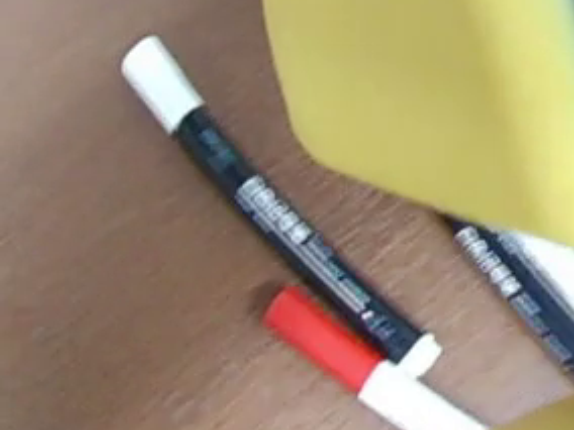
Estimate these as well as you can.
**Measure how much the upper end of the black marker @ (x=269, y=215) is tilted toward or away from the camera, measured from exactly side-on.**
14 degrees away

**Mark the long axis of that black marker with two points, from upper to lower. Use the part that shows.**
(x=130, y=49) and (x=428, y=366)

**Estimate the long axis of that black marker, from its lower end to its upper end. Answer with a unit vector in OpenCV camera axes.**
(-0.70, -0.68, 0.21)

